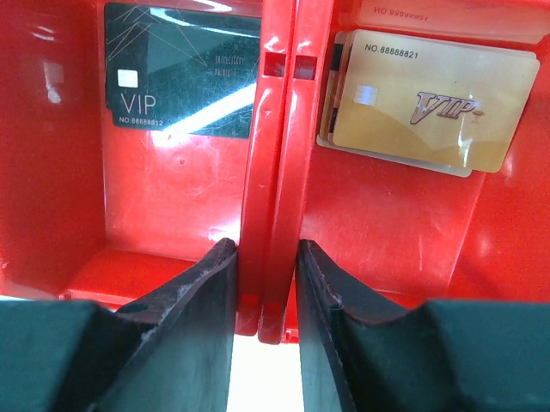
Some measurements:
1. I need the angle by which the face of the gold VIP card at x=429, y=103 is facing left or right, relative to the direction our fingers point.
7° left
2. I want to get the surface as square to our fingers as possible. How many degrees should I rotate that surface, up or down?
turn it 32° down
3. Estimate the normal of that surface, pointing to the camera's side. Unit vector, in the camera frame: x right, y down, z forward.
[-0.09, 0.30, -0.95]
